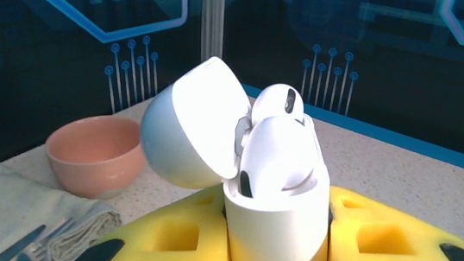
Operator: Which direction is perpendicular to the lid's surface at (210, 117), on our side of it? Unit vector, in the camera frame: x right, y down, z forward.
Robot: x=0.79, y=-0.39, z=-0.48
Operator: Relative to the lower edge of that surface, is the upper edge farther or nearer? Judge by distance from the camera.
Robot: Farther
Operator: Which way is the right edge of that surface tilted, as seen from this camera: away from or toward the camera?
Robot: Away
